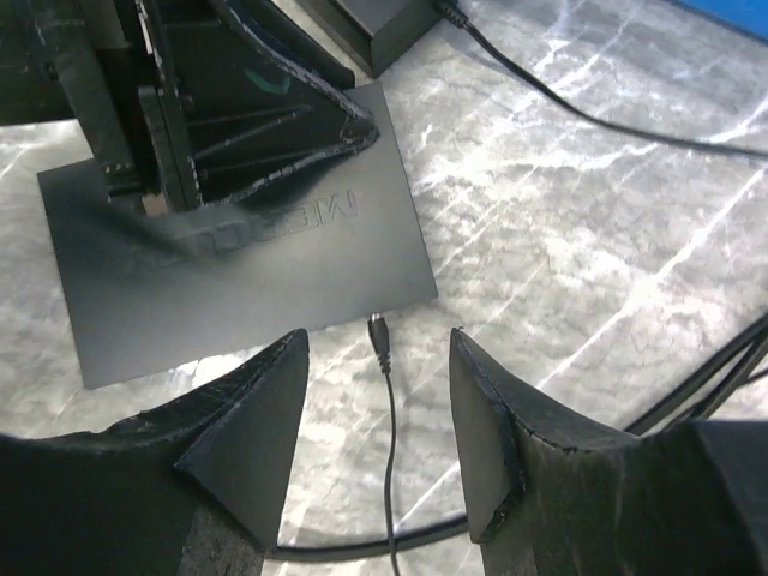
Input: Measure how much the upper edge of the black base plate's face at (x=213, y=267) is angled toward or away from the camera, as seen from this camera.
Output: 3 deg away from the camera.
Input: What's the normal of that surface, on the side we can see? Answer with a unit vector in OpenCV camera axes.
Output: (-0.01, 0.00, -1.00)
